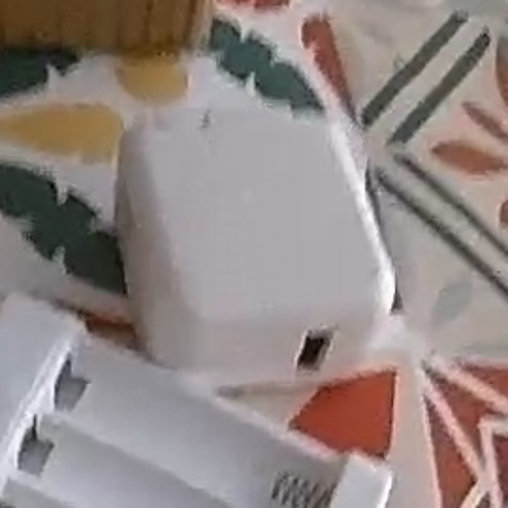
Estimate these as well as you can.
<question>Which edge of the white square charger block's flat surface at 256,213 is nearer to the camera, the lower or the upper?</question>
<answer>lower</answer>
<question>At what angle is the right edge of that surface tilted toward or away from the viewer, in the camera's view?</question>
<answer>away by 12°</answer>
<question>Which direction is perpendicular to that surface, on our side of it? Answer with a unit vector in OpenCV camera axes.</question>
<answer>x=0.17, y=-0.57, z=-0.80</answer>
